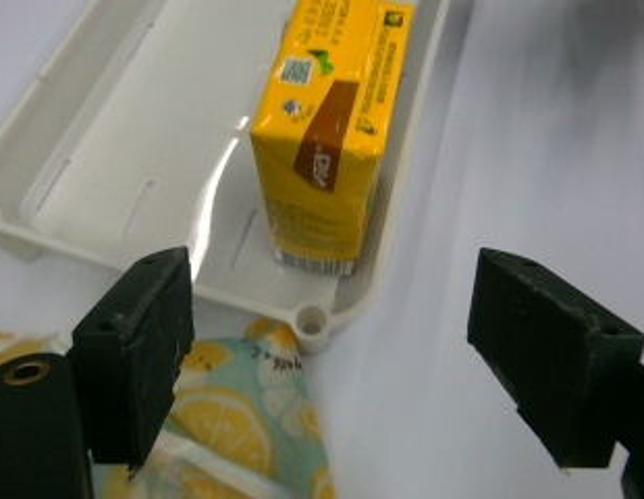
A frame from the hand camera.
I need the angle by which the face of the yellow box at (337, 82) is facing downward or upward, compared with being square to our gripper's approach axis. upward by 40°
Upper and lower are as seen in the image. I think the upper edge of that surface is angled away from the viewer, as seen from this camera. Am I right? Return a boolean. true
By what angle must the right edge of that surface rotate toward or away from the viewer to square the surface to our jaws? turn it away from the viewer by 2°
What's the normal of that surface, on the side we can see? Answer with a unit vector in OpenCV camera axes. [0.02, -0.37, -0.93]
